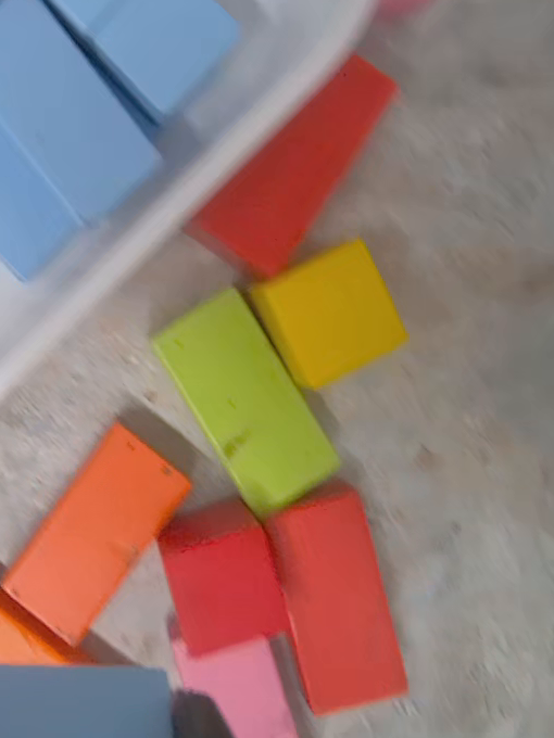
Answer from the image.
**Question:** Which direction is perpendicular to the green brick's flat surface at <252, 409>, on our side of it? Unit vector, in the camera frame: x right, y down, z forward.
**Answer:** [0.26, 0.12, -0.96]

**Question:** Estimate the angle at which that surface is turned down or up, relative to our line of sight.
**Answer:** down by 10 degrees

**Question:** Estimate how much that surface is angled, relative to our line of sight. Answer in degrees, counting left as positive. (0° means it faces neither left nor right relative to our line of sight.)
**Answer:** -13

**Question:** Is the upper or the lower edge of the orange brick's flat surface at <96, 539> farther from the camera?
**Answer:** lower

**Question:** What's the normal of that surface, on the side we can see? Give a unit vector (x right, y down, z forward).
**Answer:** [0.23, 0.12, -0.97]

